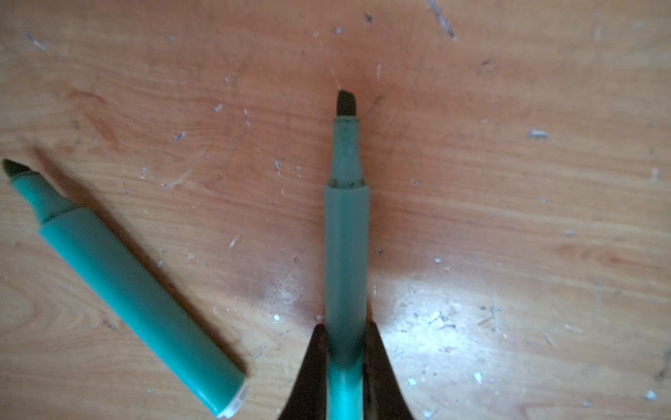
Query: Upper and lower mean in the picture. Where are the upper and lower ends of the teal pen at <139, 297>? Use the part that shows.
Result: <14, 156> and <238, 409>
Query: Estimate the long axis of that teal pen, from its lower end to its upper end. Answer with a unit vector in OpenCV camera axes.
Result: (-0.61, -0.78, -0.12)
